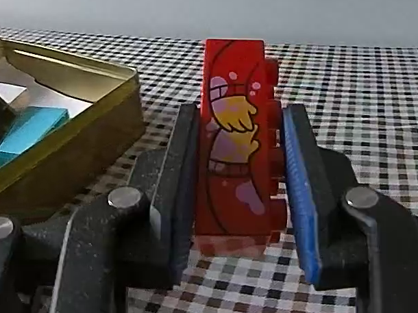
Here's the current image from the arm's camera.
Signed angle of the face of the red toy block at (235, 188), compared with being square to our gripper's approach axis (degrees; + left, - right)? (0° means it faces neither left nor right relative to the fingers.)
-2

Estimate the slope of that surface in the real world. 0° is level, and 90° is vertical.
47 deg

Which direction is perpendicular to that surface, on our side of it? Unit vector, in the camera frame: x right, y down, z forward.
[-0.03, -0.12, -0.99]

